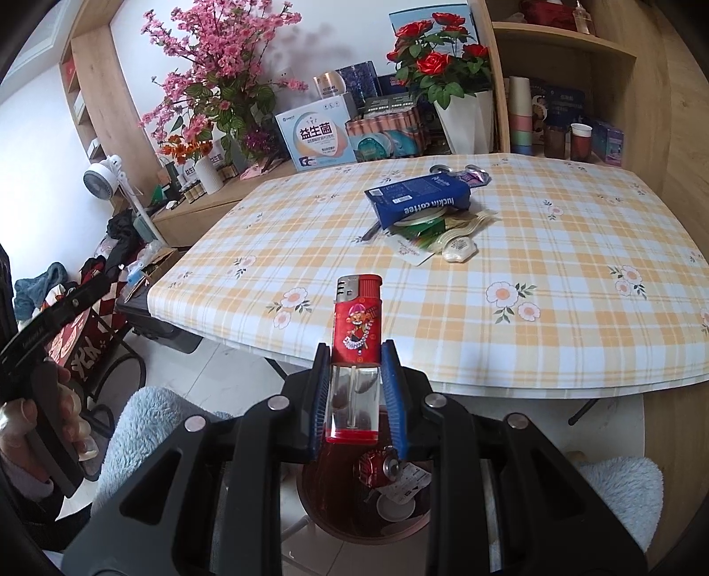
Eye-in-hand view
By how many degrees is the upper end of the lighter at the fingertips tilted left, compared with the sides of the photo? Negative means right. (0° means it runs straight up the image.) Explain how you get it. Ends: upper [359, 274]; lower [354, 444]
Result: -2
